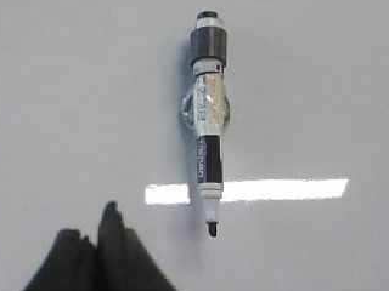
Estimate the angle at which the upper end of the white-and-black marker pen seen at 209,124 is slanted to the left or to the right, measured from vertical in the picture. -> 2 degrees to the left
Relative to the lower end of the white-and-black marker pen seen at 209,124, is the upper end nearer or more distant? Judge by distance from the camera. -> more distant
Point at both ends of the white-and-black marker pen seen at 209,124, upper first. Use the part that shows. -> 206,11 and 212,237
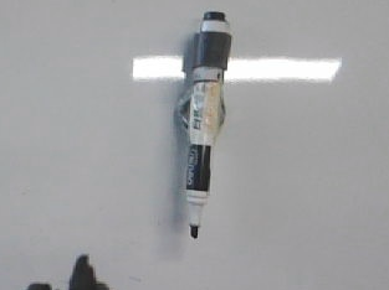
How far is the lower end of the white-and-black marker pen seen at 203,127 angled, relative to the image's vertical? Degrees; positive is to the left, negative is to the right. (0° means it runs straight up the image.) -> 6
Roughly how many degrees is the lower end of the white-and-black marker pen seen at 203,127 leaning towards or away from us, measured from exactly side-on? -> 0 degrees
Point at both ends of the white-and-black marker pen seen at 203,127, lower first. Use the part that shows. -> 192,237 and 215,11
